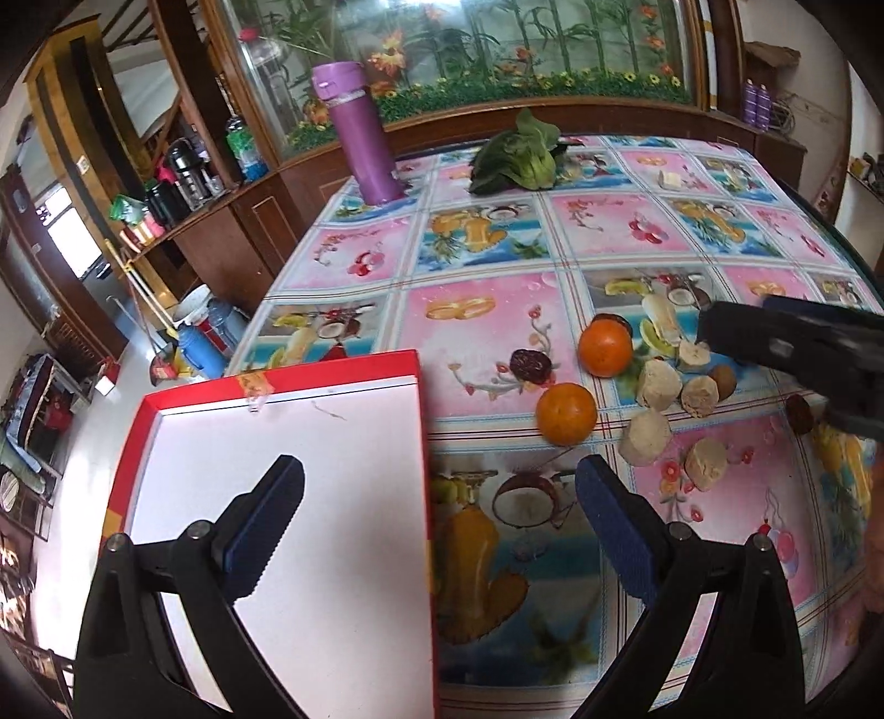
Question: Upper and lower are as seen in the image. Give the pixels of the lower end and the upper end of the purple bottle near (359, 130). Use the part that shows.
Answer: (385, 203) and (333, 60)

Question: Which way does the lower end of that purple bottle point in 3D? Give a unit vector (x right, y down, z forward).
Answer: (0.22, 0.61, 0.76)

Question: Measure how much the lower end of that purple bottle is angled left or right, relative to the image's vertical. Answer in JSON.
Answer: {"direction": "right", "degrees": 20}

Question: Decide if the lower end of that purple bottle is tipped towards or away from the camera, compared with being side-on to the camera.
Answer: away

